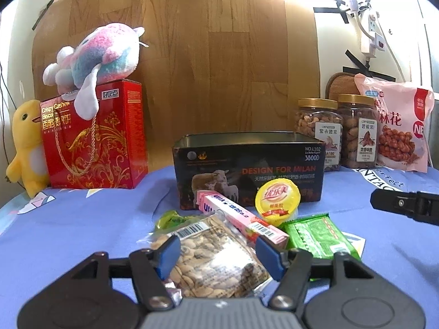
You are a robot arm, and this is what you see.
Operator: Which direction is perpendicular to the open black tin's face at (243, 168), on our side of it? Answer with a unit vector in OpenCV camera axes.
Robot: (0.03, 0.25, -0.97)
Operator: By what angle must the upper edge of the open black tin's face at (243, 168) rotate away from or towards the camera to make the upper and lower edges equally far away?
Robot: turn it away from the camera by 16°
